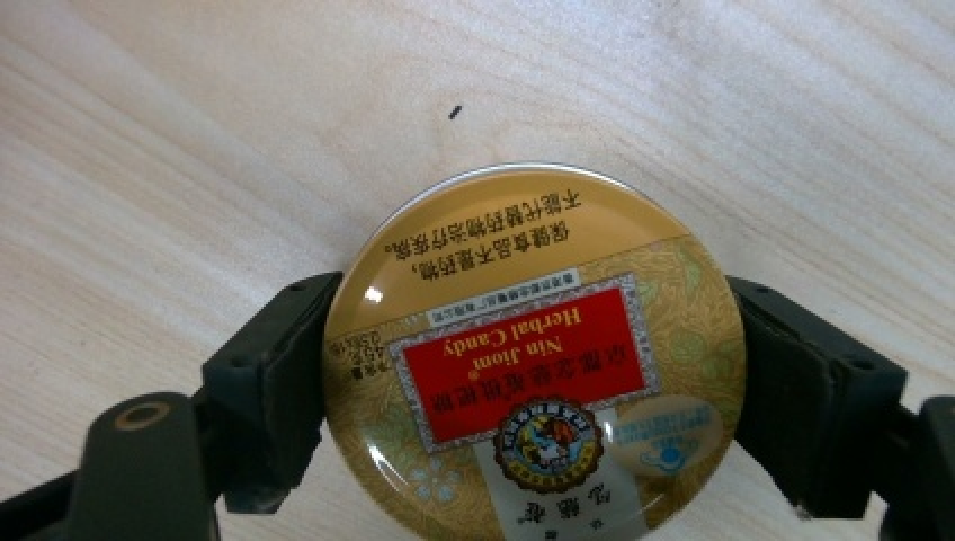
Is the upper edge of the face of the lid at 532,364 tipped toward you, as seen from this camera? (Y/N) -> Y
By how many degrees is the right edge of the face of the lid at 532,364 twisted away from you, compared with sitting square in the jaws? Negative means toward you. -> -1
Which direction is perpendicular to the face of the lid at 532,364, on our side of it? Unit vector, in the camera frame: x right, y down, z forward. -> x=-0.01, y=0.20, z=-0.98
